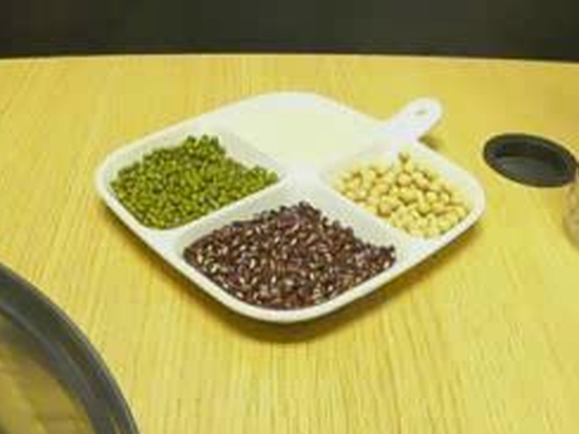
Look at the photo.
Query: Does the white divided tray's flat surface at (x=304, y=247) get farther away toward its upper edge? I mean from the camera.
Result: yep
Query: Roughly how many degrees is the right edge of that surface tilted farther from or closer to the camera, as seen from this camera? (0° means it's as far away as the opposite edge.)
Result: 4 degrees farther
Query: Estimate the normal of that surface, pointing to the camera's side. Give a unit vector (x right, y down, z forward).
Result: x=0.03, y=-0.77, z=-0.64
